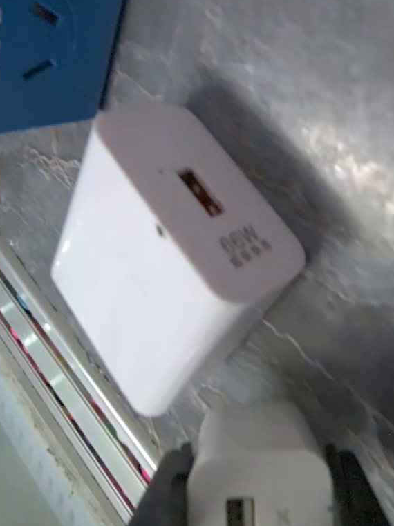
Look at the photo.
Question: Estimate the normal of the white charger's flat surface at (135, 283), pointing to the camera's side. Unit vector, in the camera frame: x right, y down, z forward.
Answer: x=-0.68, y=0.33, z=-0.65

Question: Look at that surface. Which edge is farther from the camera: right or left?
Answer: The left edge.

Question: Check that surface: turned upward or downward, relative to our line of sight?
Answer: Downward.

